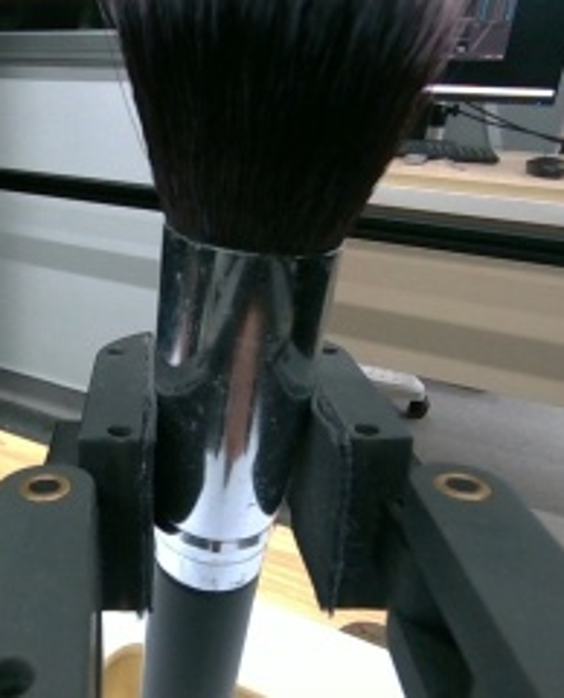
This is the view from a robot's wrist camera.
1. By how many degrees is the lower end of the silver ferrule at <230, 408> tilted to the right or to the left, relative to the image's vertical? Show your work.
Ends: lower <208, 588>; upper <250, 236>
Result: 7° left.
